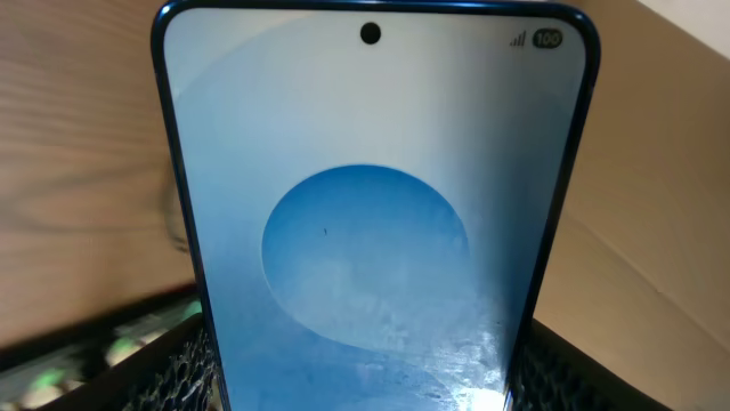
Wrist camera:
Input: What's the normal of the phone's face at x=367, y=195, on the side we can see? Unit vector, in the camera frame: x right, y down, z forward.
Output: (-0.04, 0.39, -0.92)
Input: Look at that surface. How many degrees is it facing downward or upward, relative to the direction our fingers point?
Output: 3° upward
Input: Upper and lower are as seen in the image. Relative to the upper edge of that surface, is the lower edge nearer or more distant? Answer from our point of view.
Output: more distant
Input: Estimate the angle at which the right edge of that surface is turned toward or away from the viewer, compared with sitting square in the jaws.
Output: 2° toward the viewer
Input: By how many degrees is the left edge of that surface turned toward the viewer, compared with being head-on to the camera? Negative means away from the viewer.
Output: -2
